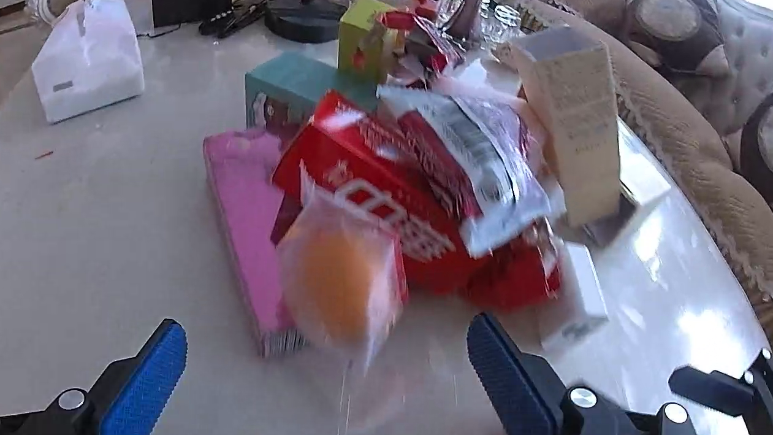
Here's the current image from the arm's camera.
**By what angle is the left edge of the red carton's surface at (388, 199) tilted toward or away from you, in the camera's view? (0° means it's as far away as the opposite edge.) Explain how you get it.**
Normal (right, down, forward): (0.01, 0.51, -0.86)
Result: toward by 1°

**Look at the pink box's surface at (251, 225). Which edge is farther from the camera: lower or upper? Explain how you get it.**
Normal (right, down, forward): (0.19, -0.65, -0.73)
Result: upper

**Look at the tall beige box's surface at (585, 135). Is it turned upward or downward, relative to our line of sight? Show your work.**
Normal (right, down, forward): (-0.07, 0.72, -0.70)
Result: down

